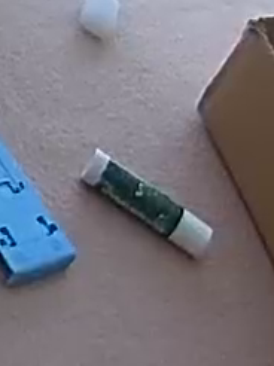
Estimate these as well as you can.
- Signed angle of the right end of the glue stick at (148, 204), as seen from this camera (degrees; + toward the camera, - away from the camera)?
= -13
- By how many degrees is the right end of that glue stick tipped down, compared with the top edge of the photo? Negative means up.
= 34
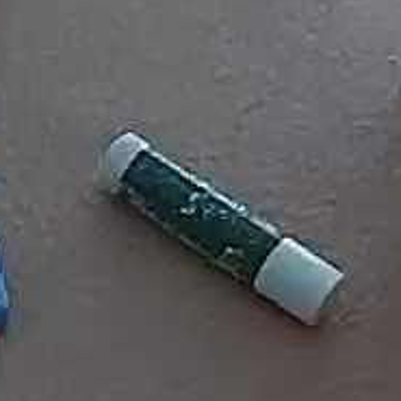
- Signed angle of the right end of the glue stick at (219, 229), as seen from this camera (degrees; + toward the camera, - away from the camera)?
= 14
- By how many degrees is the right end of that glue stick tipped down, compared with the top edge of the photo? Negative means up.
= 34
